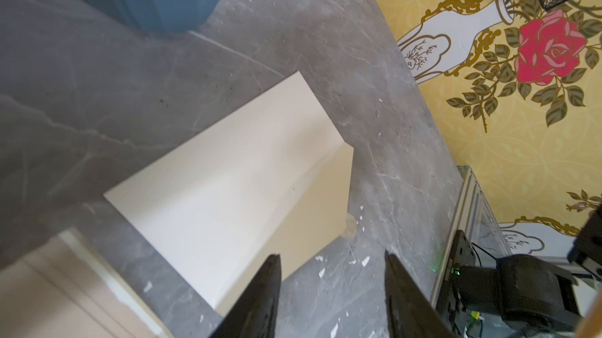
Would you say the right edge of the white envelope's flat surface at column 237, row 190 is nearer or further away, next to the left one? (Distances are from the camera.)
Further away.
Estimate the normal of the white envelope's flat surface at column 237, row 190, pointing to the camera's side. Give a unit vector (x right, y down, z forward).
(0.56, -0.19, -0.81)
